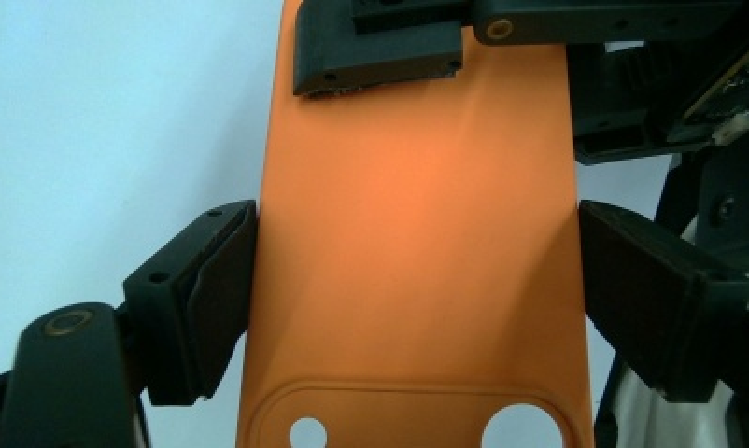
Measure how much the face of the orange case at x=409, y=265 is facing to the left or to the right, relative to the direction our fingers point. Left by 1°
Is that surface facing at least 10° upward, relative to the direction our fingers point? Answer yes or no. Yes
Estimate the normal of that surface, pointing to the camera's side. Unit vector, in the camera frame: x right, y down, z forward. [-0.05, -0.15, -0.99]
